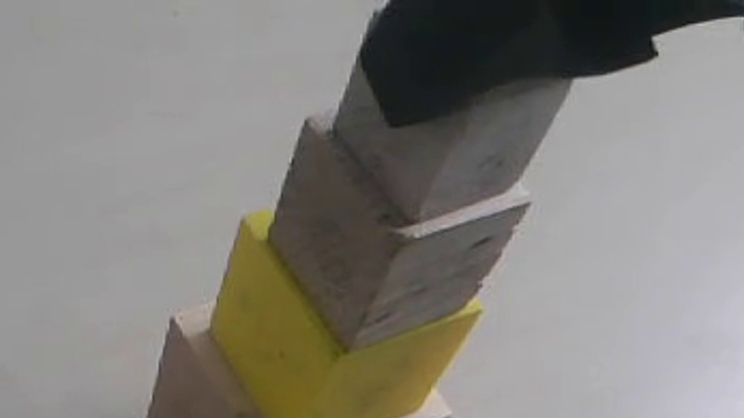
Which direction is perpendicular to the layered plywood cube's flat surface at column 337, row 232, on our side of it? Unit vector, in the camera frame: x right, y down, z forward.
x=-0.77, y=0.20, z=-0.61
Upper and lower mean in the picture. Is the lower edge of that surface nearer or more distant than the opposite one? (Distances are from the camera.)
More distant.
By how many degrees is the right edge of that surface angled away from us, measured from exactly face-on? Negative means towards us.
-54
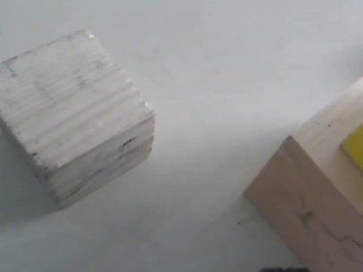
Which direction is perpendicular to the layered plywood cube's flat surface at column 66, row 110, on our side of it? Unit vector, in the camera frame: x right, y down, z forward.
x=0.13, y=-0.42, z=-0.90
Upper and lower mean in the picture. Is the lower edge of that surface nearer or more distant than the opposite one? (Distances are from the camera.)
Nearer.
